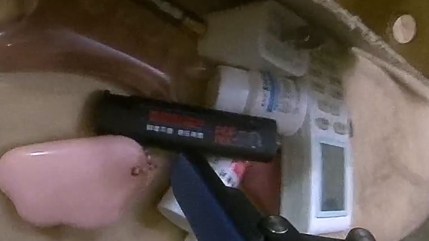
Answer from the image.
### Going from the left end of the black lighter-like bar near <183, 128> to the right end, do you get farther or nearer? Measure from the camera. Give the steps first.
Ends: right <279, 145>; left <86, 108>
Axis, left to right (right, down, forward): (0.90, 0.18, 0.41)
Result: Farther.

